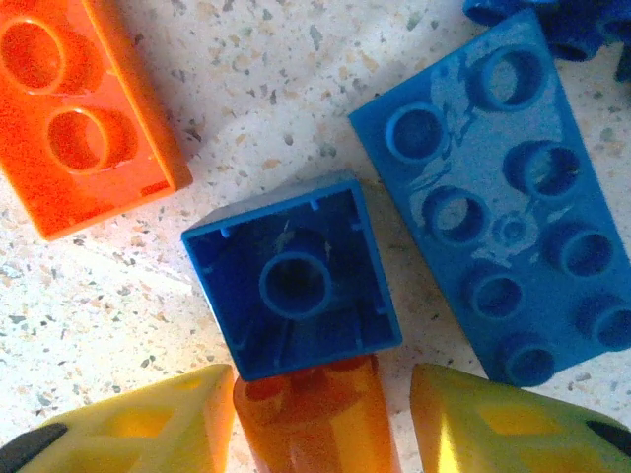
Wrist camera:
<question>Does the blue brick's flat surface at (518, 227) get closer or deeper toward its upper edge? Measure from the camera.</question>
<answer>Closer</answer>
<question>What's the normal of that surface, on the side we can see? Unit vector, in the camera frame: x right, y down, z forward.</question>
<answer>x=-0.08, y=0.26, z=-0.96</answer>
